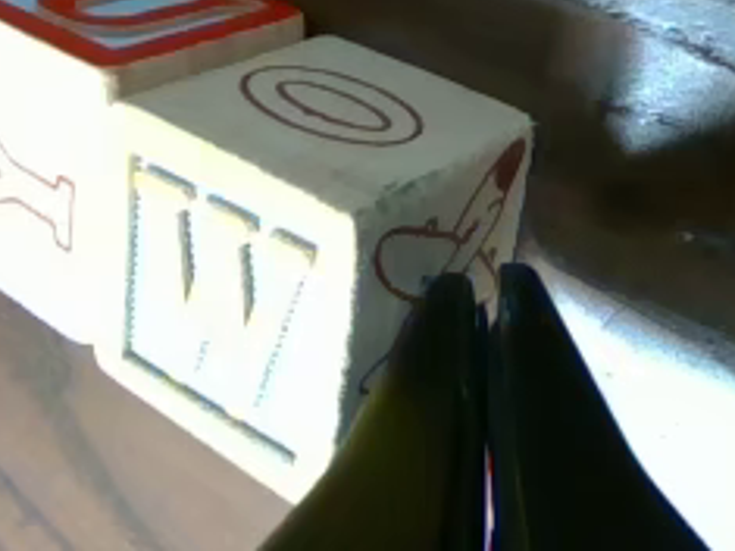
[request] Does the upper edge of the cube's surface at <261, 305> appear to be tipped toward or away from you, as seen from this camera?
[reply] Toward
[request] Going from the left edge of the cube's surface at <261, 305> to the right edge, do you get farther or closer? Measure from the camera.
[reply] Closer
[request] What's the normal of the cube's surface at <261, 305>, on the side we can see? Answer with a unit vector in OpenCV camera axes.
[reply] x=-0.56, y=0.35, z=-0.75
